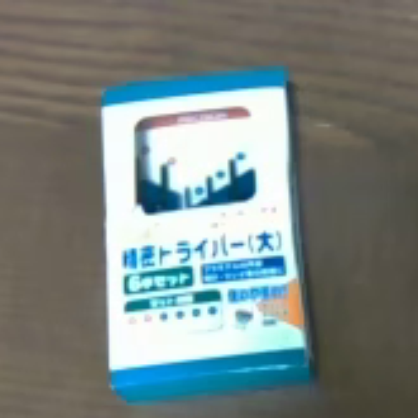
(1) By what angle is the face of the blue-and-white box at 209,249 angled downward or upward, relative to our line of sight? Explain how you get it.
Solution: Normal (right, down, forward): x=-0.27, y=-0.50, z=-0.82
Result: Up by 29 degrees.
